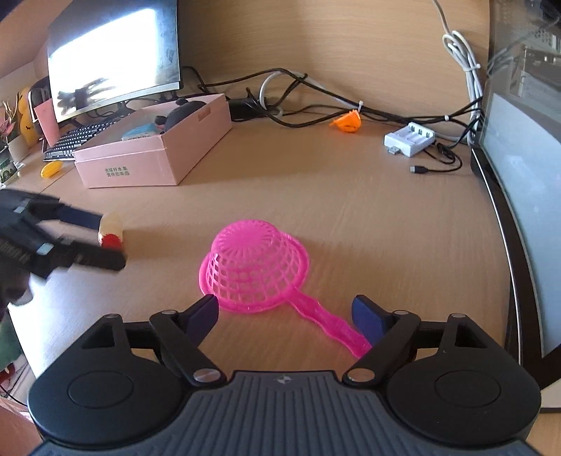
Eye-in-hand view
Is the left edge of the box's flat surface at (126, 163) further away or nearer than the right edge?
Further away
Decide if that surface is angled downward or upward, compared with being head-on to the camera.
Down
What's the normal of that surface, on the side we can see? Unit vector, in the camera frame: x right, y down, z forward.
(-0.21, 0.63, -0.75)
